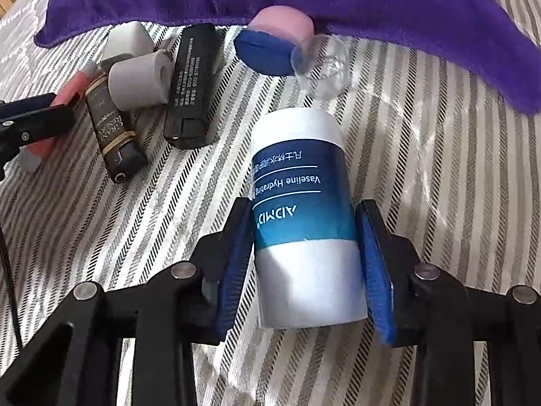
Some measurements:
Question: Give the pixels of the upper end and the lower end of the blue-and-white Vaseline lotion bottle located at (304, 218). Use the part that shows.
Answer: (295, 107) and (314, 327)

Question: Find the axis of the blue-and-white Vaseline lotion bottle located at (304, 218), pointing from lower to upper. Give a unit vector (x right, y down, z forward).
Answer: x=-0.04, y=-0.97, z=0.26

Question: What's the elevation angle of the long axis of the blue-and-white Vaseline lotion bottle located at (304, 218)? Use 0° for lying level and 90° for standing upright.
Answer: 4 degrees.

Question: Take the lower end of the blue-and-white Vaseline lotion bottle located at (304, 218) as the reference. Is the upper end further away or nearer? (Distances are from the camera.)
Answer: Further away.

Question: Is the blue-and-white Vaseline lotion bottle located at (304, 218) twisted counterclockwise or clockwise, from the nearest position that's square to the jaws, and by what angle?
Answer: Counterclockwise by 7 degrees.

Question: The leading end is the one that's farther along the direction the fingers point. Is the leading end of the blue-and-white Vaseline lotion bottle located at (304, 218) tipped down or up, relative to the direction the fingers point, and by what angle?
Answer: Up by 47 degrees.

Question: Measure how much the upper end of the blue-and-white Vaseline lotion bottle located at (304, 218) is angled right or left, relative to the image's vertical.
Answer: Left by 5 degrees.

